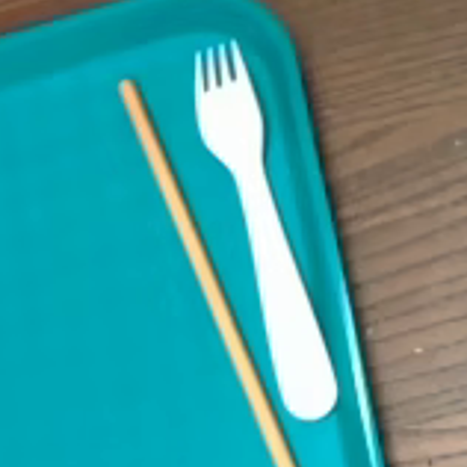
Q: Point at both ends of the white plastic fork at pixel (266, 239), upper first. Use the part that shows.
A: (211, 47) and (317, 419)
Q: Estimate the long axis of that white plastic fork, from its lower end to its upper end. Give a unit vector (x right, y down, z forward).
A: x=-0.24, y=-0.91, z=0.34
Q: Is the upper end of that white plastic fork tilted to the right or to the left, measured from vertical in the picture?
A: To the left.
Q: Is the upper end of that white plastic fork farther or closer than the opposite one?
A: Farther.
